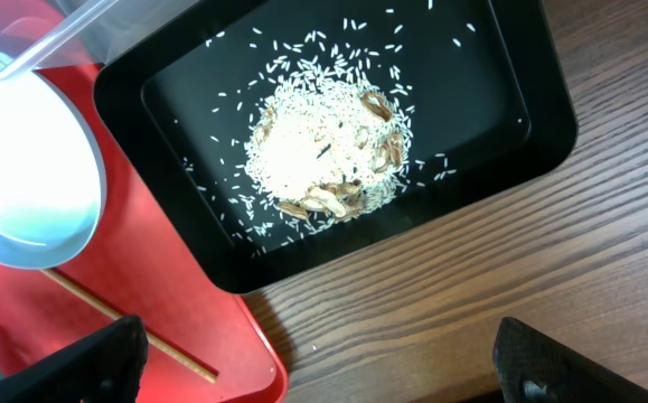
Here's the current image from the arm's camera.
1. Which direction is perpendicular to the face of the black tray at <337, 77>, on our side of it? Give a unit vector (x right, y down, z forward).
(-0.11, 0.35, -0.93)
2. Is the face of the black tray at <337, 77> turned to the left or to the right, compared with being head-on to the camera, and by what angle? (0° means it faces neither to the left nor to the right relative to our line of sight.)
left by 4°
